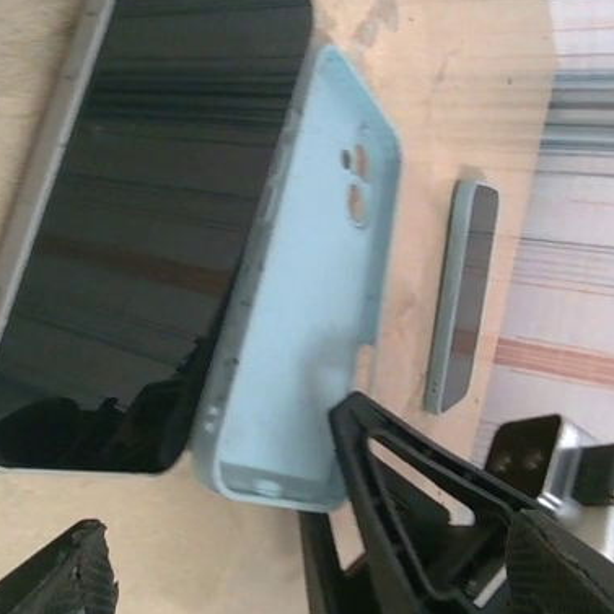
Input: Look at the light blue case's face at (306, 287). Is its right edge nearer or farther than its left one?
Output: Farther.
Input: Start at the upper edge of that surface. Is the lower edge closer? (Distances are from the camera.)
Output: Nope.
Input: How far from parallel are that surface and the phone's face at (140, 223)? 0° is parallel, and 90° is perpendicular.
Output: 5°.
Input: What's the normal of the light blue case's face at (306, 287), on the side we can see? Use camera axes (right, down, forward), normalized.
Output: [0.83, 0.10, -0.55]
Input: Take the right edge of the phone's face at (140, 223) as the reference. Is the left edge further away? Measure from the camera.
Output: Nope.
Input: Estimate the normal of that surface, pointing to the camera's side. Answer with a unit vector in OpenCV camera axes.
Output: [0.85, 0.17, -0.49]
